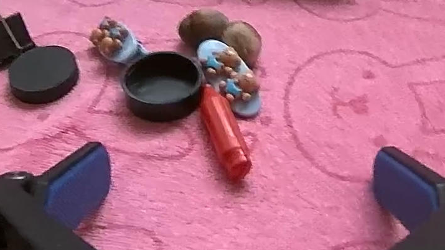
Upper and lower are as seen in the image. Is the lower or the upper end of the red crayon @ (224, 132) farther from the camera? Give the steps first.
Ends: upper (206, 85); lower (243, 179)
Axis, lower to upper (right, down, forward): [-0.28, -0.72, 0.64]
Result: Upper
